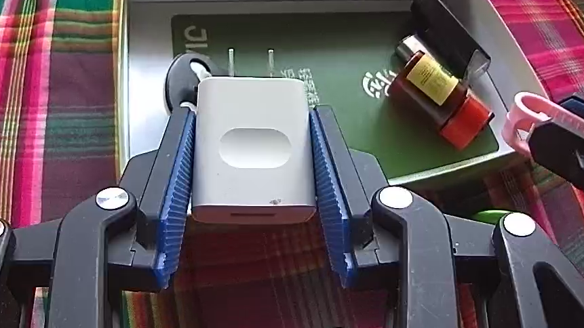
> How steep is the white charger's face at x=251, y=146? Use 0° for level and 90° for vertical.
8 degrees.
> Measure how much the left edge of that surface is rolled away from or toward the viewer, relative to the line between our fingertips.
Toward by 2 degrees.
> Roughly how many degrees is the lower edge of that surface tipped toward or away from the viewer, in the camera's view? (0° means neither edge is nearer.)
Toward by 21 degrees.
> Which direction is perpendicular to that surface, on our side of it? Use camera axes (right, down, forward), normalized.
x=0.15, y=-0.31, z=-0.94
